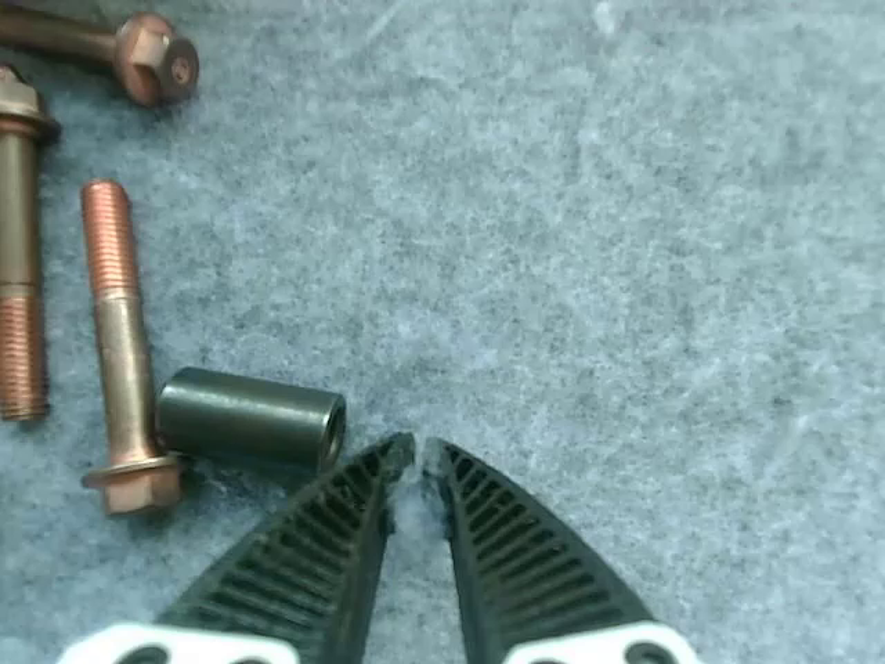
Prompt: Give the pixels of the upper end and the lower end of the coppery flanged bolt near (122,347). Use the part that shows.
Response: (104,180) and (139,512)

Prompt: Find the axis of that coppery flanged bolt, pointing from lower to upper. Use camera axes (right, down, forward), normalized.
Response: [-0.22, -0.95, 0.24]

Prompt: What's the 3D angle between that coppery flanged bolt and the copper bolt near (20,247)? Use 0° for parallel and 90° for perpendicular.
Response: 14°.

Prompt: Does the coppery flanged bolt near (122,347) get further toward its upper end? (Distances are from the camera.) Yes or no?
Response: Yes.

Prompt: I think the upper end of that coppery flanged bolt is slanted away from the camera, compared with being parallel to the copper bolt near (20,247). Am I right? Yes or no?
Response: Yes.

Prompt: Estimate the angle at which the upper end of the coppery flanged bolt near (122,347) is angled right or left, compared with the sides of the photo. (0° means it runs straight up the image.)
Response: Left by 6°.

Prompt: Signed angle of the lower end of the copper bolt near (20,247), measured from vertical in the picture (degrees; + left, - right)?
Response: 0

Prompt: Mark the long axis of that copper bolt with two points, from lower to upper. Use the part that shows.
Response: (21,420) and (23,67)

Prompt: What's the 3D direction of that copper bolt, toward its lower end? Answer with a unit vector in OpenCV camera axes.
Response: [0.05, 1.00, -0.06]

